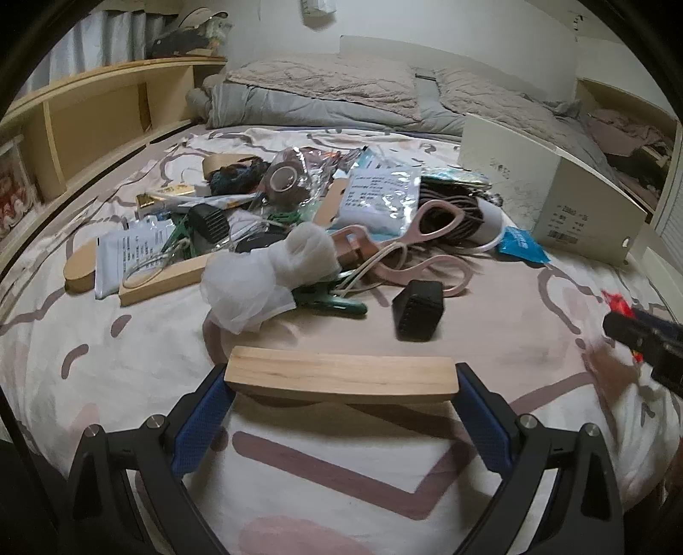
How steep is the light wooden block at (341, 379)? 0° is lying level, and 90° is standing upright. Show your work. Ends: right (458, 379); left (225, 367)
Axis, left to right (right, down, forward): x=1.00, y=0.05, z=-0.02
Up: x=0.06, y=-0.74, z=-0.67
Result: 2 degrees
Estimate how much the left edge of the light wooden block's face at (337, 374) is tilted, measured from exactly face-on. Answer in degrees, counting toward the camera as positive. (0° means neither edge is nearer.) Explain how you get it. Normal (right, down, forward): x=0.03, y=-0.73, z=-0.68
Result: 1
